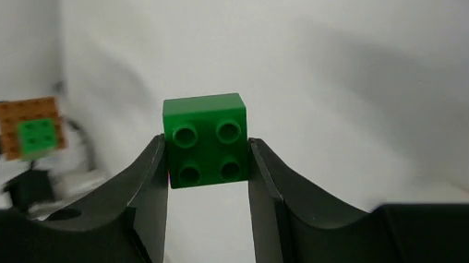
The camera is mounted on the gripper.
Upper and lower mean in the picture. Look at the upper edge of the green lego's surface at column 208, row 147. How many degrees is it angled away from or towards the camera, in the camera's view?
18° towards the camera
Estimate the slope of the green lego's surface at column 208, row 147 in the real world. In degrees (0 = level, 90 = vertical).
57°
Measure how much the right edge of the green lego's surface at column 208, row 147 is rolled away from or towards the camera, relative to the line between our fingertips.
2° away from the camera
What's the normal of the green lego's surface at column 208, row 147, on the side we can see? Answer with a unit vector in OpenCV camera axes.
[0.10, 0.27, -0.96]
